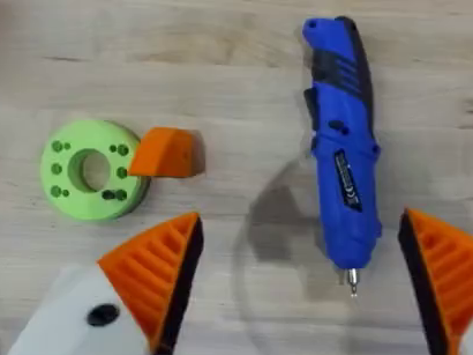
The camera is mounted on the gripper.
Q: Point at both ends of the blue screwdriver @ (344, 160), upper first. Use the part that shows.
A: (340, 15) and (349, 296)
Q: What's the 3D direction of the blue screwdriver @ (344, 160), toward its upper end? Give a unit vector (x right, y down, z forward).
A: x=-0.03, y=-1.00, z=0.05
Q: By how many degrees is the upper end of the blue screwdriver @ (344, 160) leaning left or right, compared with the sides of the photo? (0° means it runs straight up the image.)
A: 2 deg left.
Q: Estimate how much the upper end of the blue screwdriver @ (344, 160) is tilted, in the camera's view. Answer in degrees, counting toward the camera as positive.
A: -5
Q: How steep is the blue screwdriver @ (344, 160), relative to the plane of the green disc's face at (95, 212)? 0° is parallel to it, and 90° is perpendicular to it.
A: 2 deg.
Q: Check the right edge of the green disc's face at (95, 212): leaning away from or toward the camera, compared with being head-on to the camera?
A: Toward the camera.
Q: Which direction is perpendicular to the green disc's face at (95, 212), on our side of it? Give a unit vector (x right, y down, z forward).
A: x=-0.19, y=-0.01, z=-0.98
